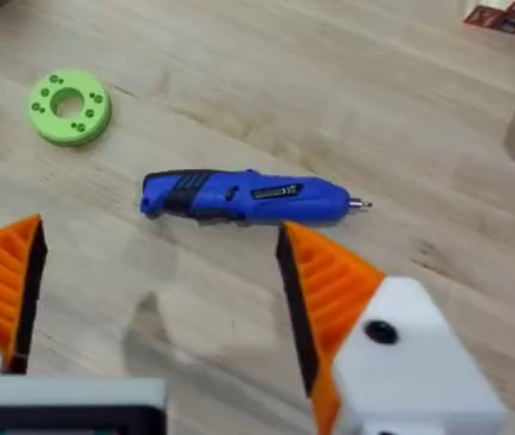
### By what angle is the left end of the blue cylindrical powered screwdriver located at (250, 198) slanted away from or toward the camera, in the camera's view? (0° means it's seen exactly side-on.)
5° toward.

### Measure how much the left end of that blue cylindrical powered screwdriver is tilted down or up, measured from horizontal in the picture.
3° up.

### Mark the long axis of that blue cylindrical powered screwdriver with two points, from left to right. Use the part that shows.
(141, 192) and (371, 203)

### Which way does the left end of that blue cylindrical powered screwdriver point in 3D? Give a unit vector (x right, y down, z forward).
x=-0.99, y=-0.05, z=-0.11

